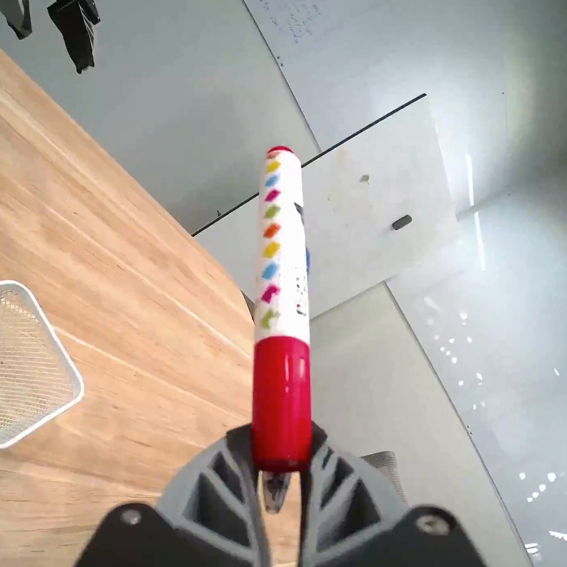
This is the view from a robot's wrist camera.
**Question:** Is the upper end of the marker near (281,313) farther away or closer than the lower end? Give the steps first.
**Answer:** Ends: upper (282,146); lower (280,475)
Axis, lower to upper (right, down, forward): [0.00, -0.80, 0.60]
Result: farther away

